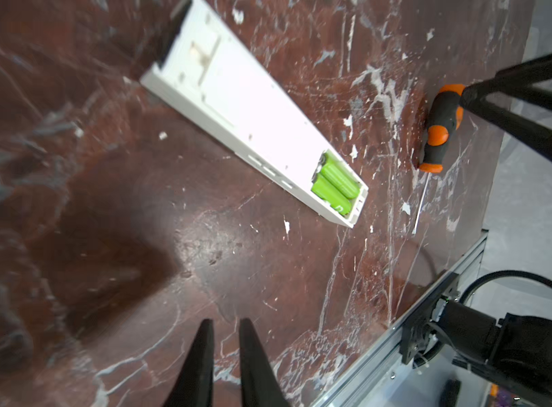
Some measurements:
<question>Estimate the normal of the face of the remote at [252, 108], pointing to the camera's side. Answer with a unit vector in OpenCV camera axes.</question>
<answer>x=0.68, y=0.22, z=-0.69</answer>
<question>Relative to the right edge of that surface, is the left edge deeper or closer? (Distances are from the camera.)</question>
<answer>closer</answer>
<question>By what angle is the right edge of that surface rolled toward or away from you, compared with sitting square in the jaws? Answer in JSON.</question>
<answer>{"direction": "away", "degrees": 31}</answer>
